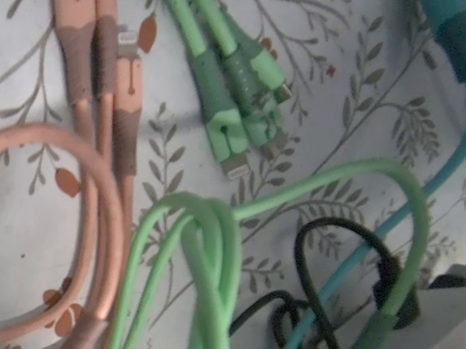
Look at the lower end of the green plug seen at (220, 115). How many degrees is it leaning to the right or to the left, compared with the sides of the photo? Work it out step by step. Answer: Ends: lower (239, 177); upper (200, 49)
Result: To the right by 17°
